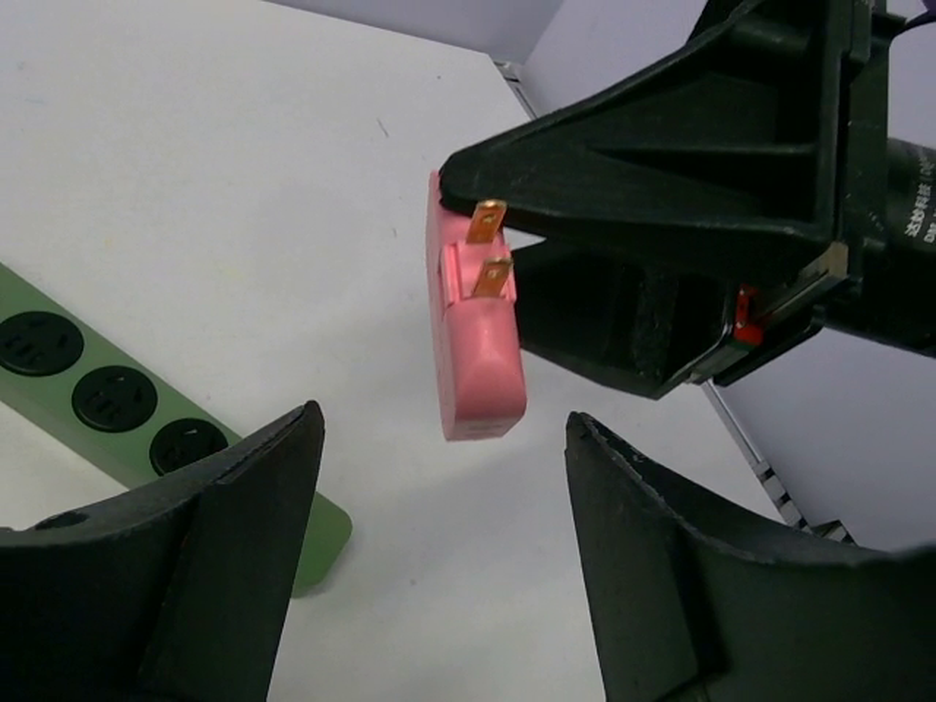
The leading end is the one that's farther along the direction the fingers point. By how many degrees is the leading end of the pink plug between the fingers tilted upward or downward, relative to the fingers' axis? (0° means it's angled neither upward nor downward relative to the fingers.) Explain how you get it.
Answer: Ends: upper x=460, y=170; lower x=486, y=438
Axis, lower to upper (right, down, forward): (-0.09, -0.99, 0.14)
Fingers: (0.01, -0.77, 0.64)
Result: 32 degrees upward
